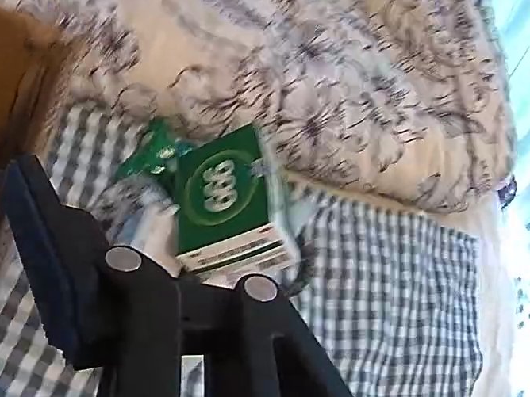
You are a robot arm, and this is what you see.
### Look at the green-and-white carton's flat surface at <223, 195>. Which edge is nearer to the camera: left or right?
Right

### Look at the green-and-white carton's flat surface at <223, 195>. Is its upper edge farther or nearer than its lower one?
Farther

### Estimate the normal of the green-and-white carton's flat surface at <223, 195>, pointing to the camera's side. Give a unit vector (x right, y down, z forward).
[-0.33, -0.46, -0.83]

